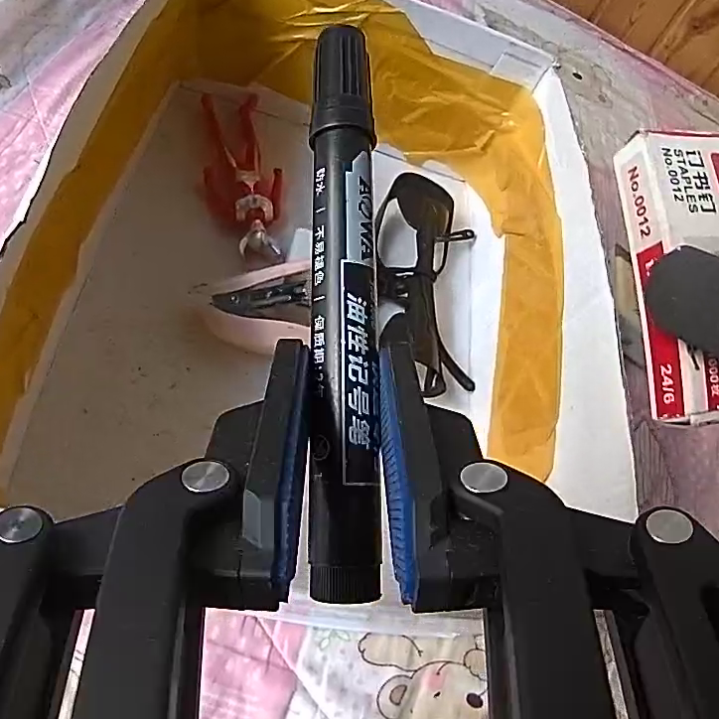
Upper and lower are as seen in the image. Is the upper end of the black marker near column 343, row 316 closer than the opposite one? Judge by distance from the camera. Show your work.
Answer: Ends: upper column 342, row 26; lower column 345, row 603
Axis, lower to upper (right, down, forward): [-0.01, -0.98, 0.22]
Result: no
